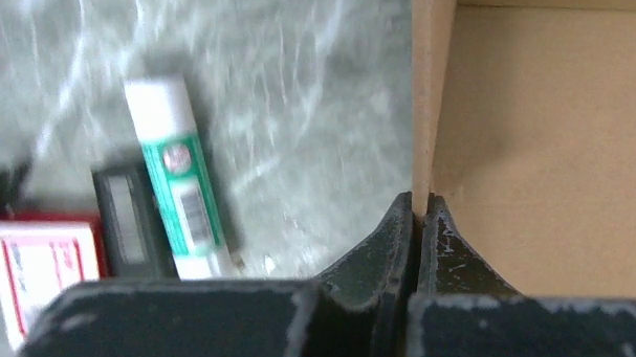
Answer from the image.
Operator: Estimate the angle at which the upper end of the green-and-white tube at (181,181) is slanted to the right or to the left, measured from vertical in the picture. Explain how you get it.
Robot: Ends: upper (153,78); lower (208,281)
Result: to the left by 15 degrees
